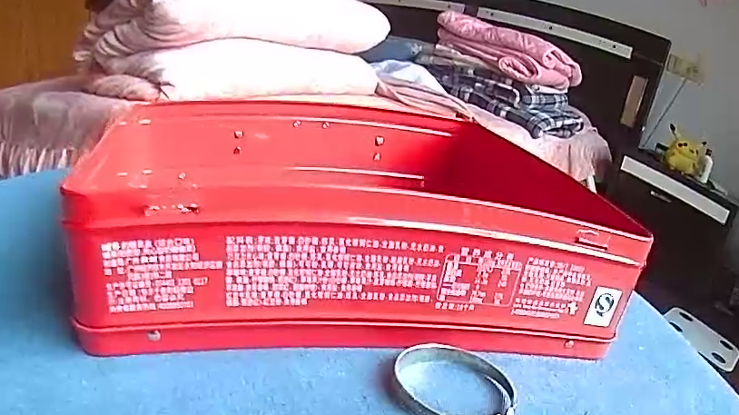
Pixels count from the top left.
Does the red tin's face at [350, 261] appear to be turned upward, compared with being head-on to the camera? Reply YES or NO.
NO
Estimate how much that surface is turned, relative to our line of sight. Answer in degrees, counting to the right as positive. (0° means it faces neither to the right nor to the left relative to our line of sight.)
13
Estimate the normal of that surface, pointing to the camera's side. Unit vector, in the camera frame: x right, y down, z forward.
(0.23, 0.32, -0.92)
